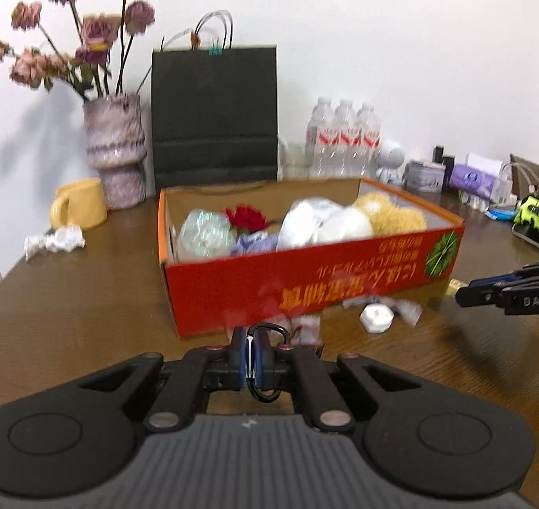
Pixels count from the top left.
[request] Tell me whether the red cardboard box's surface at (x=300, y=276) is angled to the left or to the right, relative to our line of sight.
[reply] Right.
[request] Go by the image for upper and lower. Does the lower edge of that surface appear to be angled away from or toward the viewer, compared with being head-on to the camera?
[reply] Away.
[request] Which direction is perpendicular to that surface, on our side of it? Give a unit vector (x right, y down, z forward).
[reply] [0.32, 0.47, -0.82]
